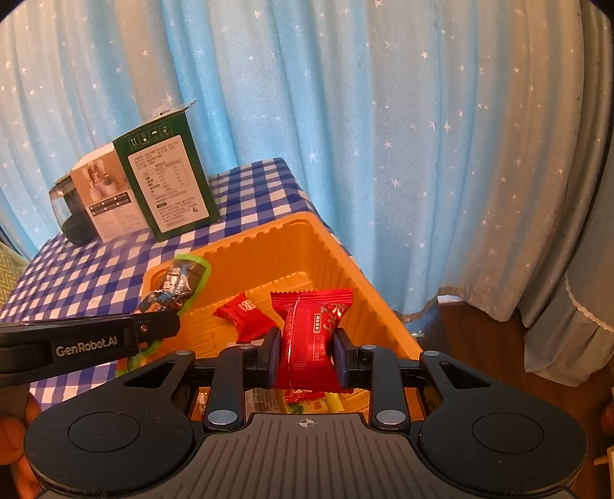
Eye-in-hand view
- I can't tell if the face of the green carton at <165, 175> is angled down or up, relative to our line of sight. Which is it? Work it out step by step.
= Normal (right, down, forward): [0.27, 0.55, -0.79]
Result: Down.
